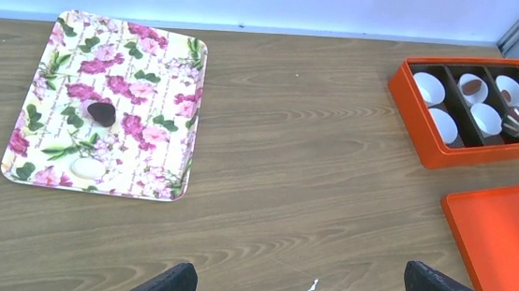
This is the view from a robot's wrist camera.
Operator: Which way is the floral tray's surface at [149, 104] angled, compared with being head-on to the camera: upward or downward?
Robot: Up
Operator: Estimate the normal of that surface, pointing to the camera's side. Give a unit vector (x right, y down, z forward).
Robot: x=0.18, y=-0.56, z=-0.80
